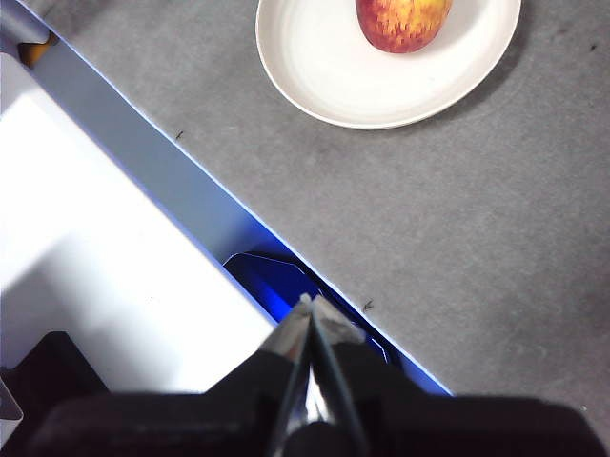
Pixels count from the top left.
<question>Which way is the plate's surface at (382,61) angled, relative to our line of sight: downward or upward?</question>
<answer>upward</answer>
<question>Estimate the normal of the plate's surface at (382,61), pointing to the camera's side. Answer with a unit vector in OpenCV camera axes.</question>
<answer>x=-0.25, y=-0.21, z=-0.95</answer>
